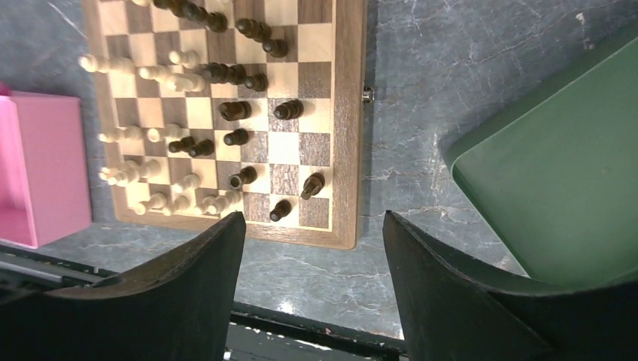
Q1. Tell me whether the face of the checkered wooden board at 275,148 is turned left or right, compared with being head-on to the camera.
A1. left

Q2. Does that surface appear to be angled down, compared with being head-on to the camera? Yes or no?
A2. yes

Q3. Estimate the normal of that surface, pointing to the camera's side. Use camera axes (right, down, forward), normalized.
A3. x=-0.25, y=0.24, z=-0.94

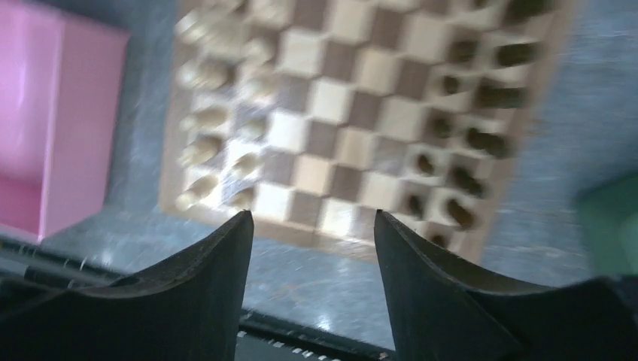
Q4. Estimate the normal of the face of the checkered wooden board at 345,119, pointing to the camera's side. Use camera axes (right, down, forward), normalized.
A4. x=-0.06, y=0.26, z=-0.96

